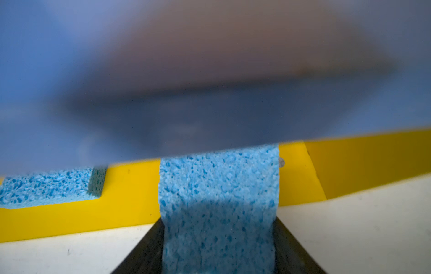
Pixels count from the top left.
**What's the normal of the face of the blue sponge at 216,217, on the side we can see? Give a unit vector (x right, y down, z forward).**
[-0.01, -0.37, -0.93]

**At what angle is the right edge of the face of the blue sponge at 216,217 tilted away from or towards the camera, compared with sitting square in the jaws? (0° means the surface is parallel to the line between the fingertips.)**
0 degrees

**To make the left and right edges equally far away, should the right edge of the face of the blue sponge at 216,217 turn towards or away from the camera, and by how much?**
0 degrees

